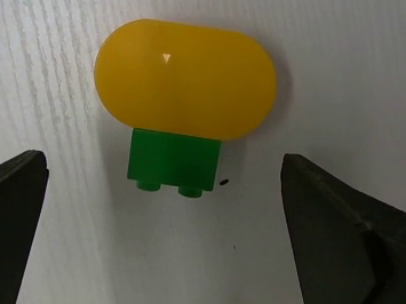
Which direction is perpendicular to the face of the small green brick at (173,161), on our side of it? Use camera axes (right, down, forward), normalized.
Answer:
x=0.03, y=0.31, z=-0.95
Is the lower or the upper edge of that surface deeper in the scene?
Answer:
Lower
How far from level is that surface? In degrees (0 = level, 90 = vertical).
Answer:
4°
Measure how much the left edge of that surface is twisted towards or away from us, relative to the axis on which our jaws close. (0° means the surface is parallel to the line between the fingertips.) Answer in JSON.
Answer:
{"direction": "away", "degrees": 1}
